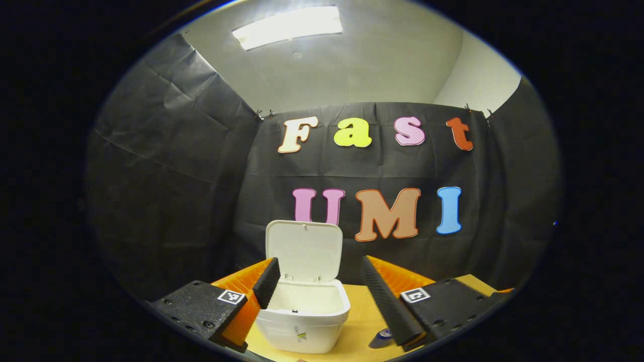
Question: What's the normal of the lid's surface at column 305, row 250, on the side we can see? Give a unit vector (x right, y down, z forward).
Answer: x=-0.03, y=-0.12, z=-0.99

